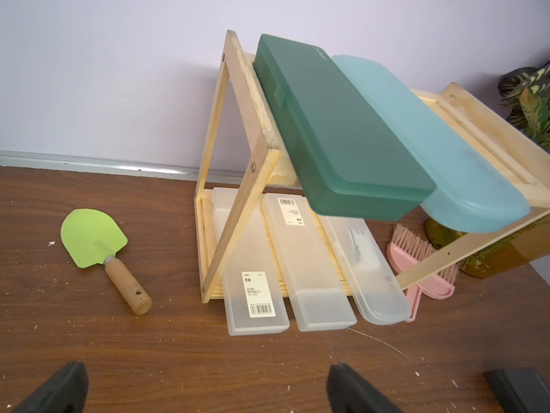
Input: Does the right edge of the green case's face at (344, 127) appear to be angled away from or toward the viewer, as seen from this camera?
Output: Away
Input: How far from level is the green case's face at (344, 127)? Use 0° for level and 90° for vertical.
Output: 1°
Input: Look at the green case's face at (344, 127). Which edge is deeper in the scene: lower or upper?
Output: Upper
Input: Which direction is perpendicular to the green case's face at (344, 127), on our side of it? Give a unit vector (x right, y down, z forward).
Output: [0.38, -0.63, -0.67]
